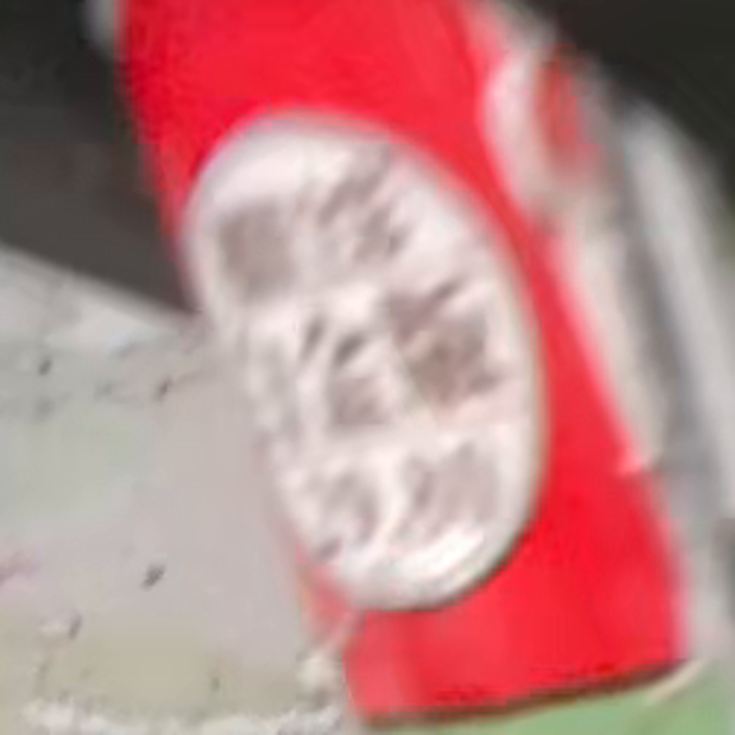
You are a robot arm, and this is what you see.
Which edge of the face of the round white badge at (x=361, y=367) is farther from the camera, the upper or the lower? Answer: The lower edge.
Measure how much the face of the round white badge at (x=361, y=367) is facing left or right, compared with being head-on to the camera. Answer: 34° left.
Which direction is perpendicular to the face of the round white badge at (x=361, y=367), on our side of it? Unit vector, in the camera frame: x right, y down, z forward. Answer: x=-0.52, y=0.34, z=-0.78
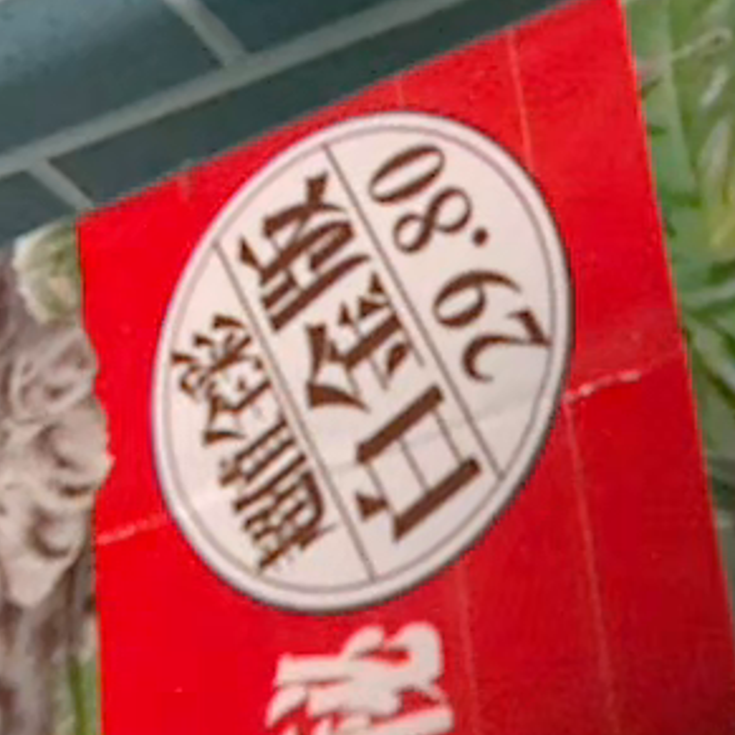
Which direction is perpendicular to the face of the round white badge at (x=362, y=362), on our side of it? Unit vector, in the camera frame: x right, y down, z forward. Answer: x=-0.58, y=-0.36, z=-0.73
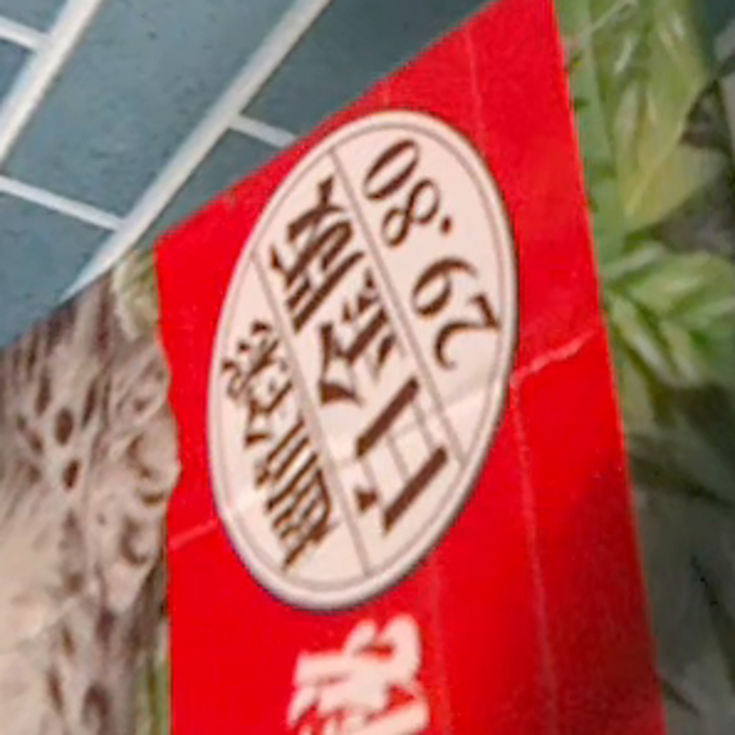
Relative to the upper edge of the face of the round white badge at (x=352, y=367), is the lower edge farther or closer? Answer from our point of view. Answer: Closer.
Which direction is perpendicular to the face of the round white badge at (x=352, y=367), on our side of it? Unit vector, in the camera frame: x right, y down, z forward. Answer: x=-0.79, y=-0.21, z=-0.57
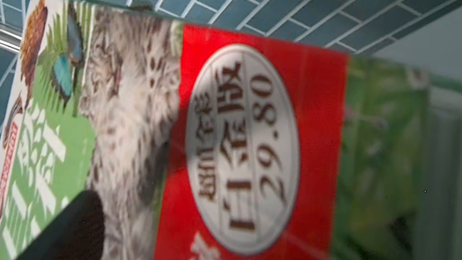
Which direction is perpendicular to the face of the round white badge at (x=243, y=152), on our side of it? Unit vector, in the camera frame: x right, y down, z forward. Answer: x=-0.67, y=0.08, z=-0.74
